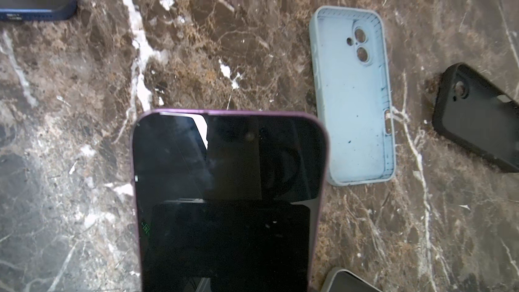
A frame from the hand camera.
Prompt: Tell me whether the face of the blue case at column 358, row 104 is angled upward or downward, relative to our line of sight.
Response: up

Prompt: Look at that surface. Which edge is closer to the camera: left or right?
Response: left

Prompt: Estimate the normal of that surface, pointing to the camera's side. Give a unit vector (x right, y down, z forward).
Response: x=0.37, y=-0.19, z=-0.91

